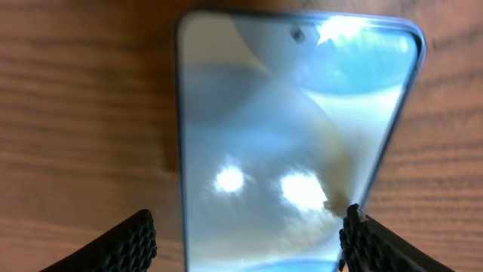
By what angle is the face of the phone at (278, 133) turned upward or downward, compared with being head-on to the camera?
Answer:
down by 26°
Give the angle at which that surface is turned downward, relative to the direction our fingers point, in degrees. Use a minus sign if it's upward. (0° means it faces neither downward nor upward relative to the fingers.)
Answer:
1
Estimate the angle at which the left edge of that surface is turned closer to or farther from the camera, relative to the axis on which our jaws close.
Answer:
farther by 6°
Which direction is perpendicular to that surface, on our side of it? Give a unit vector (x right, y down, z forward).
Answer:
(-0.11, 0.45, -0.89)
